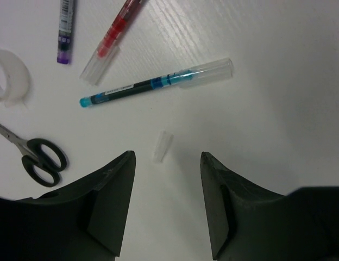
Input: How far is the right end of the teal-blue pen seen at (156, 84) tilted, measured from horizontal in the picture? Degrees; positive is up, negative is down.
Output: 13
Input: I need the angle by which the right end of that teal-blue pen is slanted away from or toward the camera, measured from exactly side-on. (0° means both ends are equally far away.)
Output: Toward the camera by 17°.
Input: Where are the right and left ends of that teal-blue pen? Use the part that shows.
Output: (232, 66) and (79, 102)
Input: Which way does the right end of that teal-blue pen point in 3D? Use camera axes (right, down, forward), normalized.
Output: [0.95, -0.17, -0.25]
